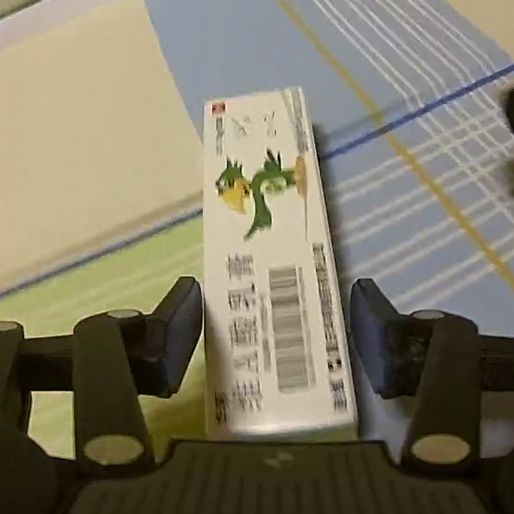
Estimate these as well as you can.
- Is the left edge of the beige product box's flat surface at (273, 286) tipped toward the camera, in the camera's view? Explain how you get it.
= Normal (right, down, forward): [-0.17, -0.52, -0.84]
Result: nope
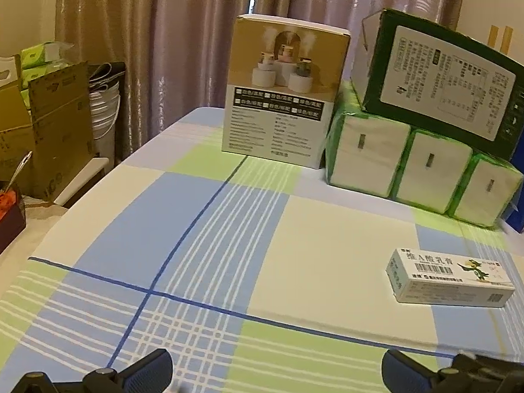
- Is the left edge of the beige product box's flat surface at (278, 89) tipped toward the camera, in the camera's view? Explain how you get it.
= Normal (right, down, forward): [-0.20, 0.47, -0.86]
Result: nope
